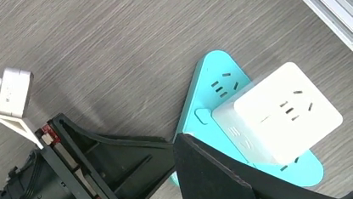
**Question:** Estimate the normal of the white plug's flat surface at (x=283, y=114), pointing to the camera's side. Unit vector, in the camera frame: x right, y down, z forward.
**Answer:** [0.16, -0.16, -0.97]

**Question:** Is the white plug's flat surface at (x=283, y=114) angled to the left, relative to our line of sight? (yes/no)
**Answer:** no

